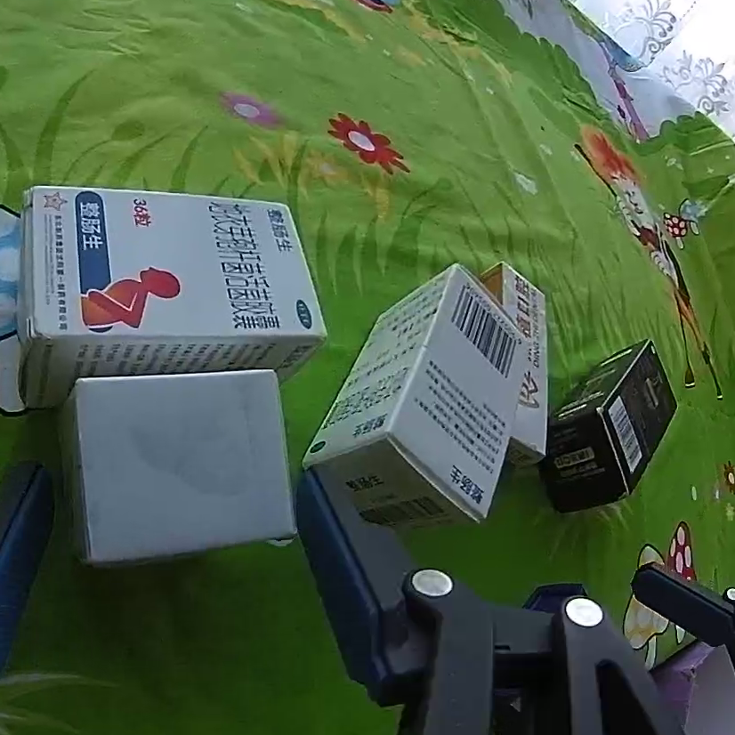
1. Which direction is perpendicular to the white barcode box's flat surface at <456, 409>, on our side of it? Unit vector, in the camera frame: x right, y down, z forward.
x=0.59, y=-0.33, z=-0.73
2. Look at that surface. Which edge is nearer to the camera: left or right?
left
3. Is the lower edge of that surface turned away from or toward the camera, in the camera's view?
toward
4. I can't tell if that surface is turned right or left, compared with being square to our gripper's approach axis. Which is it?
right
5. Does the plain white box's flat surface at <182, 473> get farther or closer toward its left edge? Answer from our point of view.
closer
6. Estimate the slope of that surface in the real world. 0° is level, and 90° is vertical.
7°
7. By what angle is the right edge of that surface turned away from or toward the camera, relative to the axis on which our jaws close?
away by 15°
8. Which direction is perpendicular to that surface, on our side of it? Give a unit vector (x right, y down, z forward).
x=0.58, y=-0.23, z=-0.78
